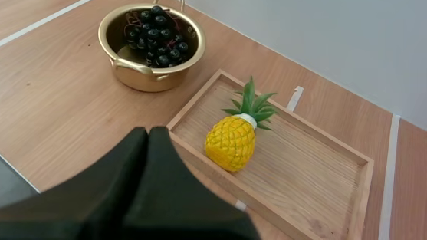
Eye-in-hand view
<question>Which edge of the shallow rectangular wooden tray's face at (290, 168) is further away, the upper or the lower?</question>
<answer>upper</answer>
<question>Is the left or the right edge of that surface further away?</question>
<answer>right</answer>
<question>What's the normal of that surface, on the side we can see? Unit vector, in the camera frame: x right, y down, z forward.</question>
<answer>x=0.23, y=-0.56, z=-0.80</answer>
